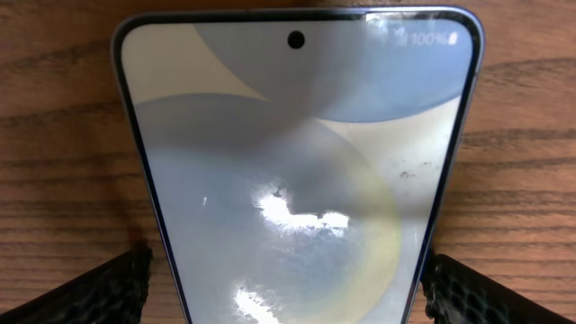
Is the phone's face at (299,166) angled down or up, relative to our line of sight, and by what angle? 27° down
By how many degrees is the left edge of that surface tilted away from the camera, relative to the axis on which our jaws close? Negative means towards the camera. -1
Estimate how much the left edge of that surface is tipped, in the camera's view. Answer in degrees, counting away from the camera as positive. -2
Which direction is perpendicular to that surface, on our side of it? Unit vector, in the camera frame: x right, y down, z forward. [0.00, 0.44, -0.90]
